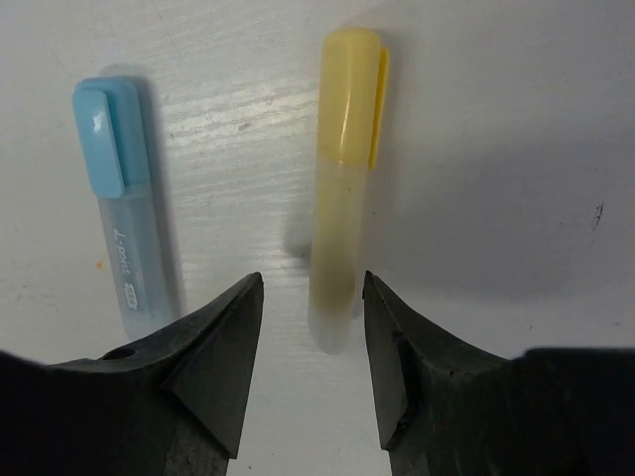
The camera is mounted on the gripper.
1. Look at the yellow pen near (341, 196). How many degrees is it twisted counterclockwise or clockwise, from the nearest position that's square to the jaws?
4 degrees clockwise
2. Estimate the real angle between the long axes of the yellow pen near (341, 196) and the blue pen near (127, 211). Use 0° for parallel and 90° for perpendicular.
2 degrees
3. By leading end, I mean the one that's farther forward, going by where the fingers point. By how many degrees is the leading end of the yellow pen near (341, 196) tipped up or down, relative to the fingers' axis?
63 degrees up
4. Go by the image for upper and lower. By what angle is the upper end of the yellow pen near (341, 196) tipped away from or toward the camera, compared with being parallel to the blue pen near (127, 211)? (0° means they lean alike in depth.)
1 degree away
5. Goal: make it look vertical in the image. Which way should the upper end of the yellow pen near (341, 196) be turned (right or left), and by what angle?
turn it 5 degrees left
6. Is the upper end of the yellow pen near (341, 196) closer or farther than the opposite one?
closer
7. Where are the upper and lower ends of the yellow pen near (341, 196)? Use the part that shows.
(355, 27) and (327, 353)
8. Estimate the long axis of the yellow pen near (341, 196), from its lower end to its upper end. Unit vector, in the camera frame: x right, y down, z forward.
(0.06, -0.92, -0.40)
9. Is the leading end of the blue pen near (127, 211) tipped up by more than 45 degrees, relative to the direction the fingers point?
yes
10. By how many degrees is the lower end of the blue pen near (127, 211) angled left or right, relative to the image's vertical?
10 degrees right
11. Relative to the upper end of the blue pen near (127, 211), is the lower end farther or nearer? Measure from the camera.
farther
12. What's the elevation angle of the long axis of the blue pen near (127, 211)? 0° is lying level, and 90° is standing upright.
3 degrees
